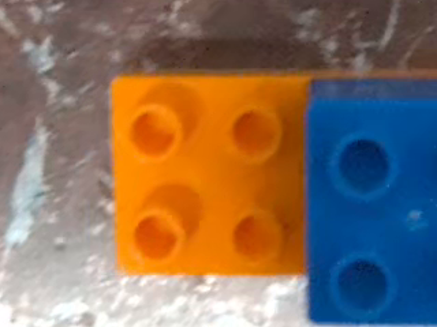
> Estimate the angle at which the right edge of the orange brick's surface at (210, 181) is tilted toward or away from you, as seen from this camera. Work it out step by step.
Normal (right, down, forward): x=-0.12, y=0.23, z=-0.97
Result: 8 degrees toward
